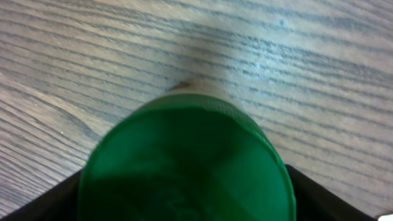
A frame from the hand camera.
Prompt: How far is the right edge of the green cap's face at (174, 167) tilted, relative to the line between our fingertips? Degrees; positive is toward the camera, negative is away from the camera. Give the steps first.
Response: Normal (right, down, forward): (0.00, 0.05, -1.00)
Line between the fingertips: (1.00, 0.01, 0.01)
Result: 1

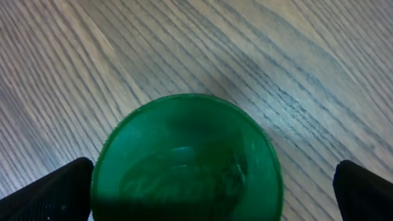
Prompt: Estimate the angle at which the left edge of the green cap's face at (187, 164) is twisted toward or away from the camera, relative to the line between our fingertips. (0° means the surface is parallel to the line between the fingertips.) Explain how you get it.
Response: Normal (right, down, forward): (-0.06, -0.02, -1.00)
Line between the fingertips: (1.00, 0.01, -0.08)
Result: toward the camera by 2°

